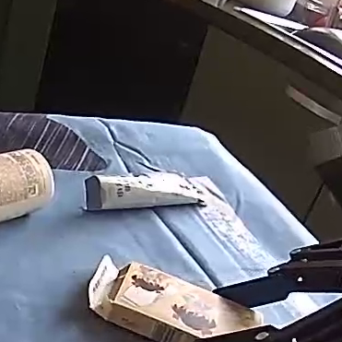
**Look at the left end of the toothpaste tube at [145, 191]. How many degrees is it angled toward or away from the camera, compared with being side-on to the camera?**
45 degrees toward.

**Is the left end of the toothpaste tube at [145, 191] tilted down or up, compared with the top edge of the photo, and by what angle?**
3 degrees down.

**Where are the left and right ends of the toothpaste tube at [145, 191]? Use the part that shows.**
[83, 194] and [206, 188]

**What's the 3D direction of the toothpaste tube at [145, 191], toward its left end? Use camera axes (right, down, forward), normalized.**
(-0.68, 0.01, -0.73)

